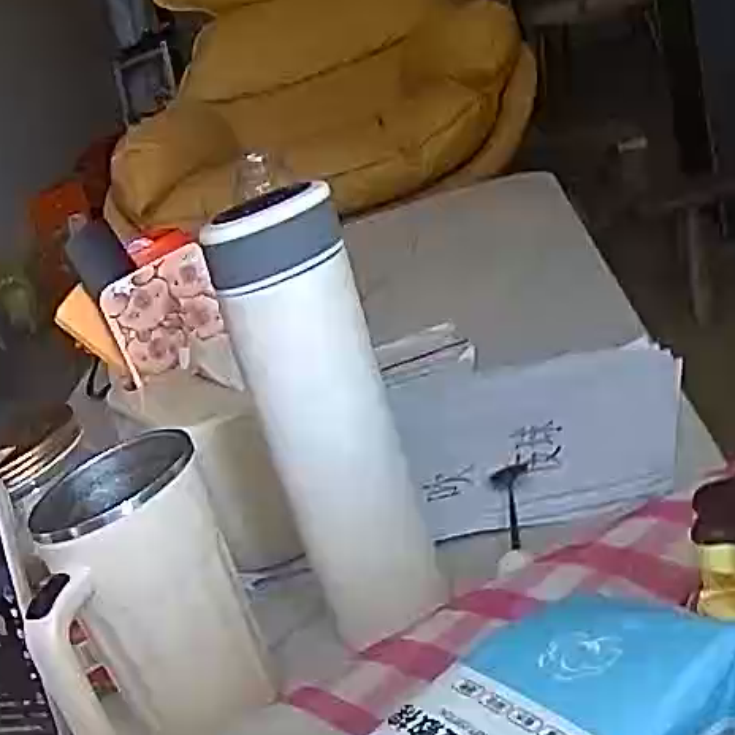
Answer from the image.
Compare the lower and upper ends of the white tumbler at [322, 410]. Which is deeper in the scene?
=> Lower
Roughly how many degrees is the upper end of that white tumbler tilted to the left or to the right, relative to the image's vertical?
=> Left by 17 degrees
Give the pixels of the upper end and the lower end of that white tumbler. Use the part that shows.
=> [263, 187] and [397, 631]
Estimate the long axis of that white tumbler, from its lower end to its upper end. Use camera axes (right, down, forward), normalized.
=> (-0.29, -0.91, -0.29)
